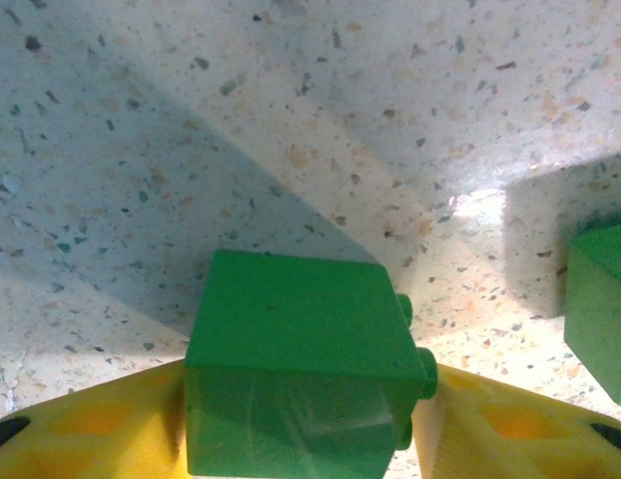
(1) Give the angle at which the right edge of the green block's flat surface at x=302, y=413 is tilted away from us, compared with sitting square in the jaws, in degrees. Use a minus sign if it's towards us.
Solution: 2
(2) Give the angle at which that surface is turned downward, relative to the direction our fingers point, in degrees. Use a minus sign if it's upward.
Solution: 3
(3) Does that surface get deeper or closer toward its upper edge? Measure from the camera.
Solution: Closer
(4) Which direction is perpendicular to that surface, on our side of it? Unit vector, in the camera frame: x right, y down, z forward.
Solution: [0.04, 0.50, -0.87]
